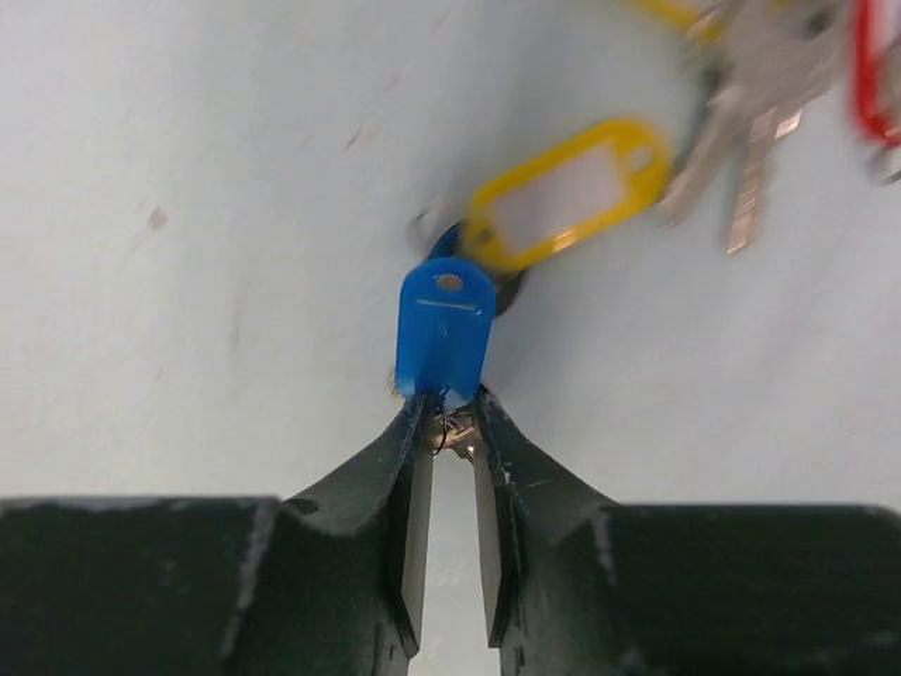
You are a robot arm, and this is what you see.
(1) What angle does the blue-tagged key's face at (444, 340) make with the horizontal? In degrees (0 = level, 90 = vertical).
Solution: 1 degree
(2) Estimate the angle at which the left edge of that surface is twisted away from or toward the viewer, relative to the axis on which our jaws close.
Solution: Away by 4 degrees
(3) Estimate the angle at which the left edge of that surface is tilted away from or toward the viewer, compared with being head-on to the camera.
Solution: Away by 6 degrees
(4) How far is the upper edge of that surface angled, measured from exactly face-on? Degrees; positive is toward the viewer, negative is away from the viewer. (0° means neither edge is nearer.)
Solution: 23
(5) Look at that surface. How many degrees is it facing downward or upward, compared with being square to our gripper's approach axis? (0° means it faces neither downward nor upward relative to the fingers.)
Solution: Up by 28 degrees
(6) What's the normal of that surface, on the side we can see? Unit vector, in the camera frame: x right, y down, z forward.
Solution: x=-0.09, y=0.39, z=-0.92
